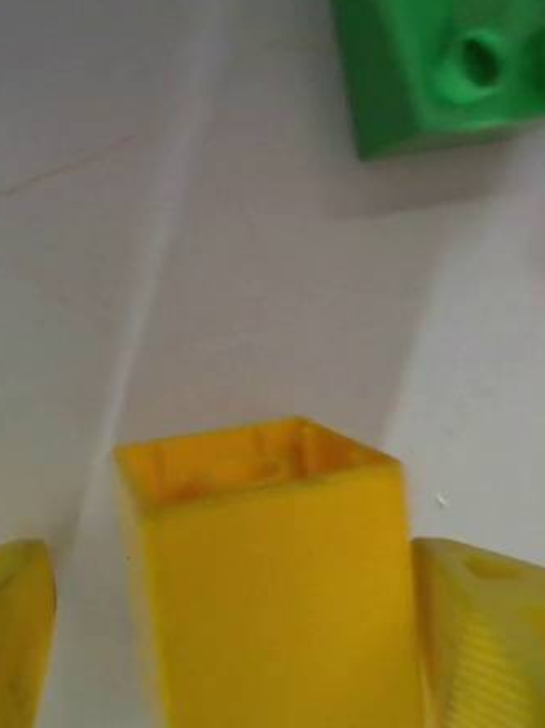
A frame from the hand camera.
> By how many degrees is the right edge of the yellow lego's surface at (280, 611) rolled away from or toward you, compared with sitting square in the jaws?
15° away from me
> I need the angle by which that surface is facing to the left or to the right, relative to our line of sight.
21° to the right
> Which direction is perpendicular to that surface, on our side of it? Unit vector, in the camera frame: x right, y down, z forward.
[0.33, 0.04, -0.94]
